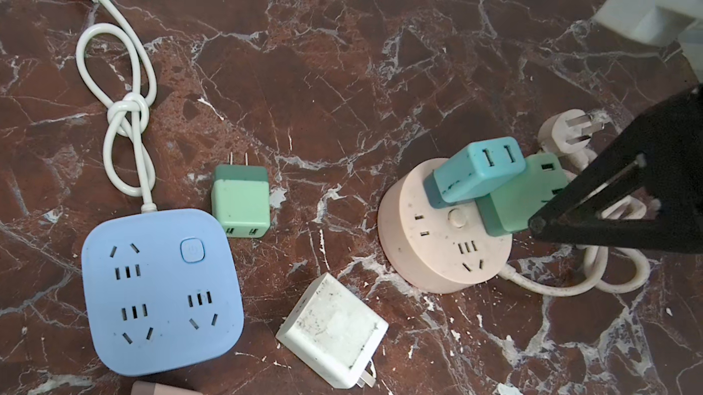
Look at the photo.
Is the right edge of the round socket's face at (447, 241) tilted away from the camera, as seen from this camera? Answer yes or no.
yes
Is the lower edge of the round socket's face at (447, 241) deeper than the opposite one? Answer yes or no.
no
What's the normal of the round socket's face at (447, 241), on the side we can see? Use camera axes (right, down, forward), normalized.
(0.47, -0.44, -0.76)
